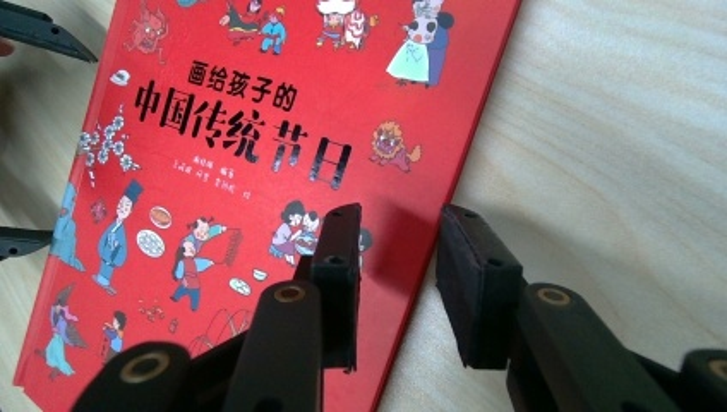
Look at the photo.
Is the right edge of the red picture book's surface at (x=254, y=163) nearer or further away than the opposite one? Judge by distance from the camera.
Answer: nearer
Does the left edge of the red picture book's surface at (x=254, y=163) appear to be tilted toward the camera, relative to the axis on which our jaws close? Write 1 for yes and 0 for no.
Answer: 0
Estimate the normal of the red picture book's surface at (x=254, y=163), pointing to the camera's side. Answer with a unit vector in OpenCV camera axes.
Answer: [-0.34, -0.01, -0.94]
